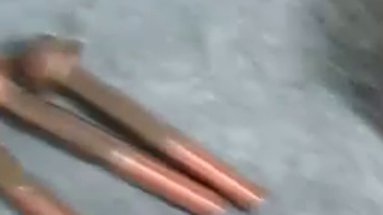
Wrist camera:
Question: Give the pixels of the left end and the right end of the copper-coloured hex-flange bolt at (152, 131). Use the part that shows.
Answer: (27, 47) and (260, 203)

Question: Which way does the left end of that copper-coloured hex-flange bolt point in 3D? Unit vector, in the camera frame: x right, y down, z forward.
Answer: x=-0.80, y=-0.56, z=0.21

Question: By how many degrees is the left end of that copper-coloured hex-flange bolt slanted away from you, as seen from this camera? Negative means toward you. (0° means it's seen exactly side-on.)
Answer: 14

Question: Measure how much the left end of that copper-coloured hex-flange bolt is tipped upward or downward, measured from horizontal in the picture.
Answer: Up by 34 deg

